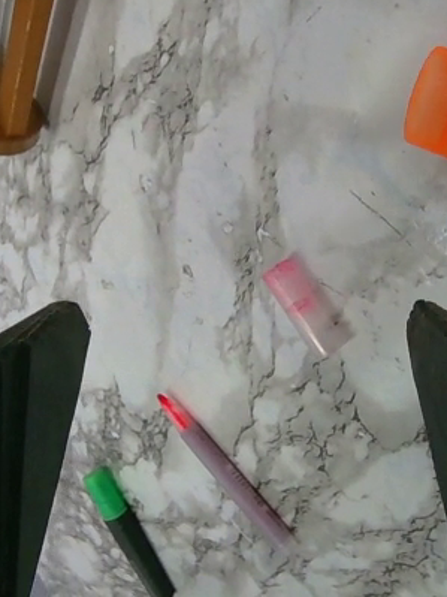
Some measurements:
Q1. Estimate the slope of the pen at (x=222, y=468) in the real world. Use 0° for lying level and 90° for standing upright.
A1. 1°

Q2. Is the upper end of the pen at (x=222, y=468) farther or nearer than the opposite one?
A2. Farther

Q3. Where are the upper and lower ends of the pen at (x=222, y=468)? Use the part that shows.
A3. (x=160, y=394) and (x=288, y=546)

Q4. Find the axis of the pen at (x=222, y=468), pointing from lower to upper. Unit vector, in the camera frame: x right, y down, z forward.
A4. [-0.65, -0.67, 0.35]

